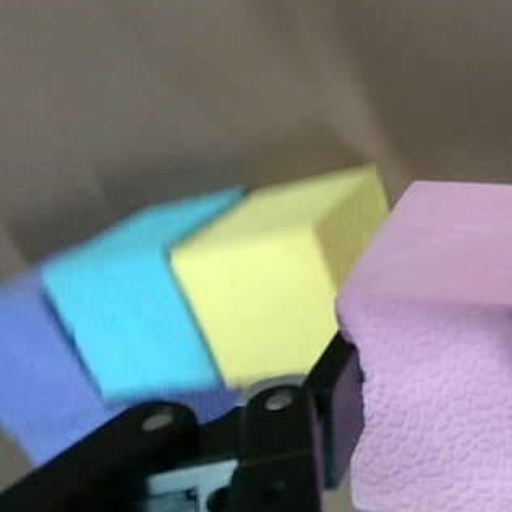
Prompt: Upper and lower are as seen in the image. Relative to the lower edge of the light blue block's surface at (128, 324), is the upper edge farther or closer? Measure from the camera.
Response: Closer

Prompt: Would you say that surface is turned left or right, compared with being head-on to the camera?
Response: Left

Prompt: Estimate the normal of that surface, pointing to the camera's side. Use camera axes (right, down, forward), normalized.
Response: x=-0.50, y=0.45, z=-0.74

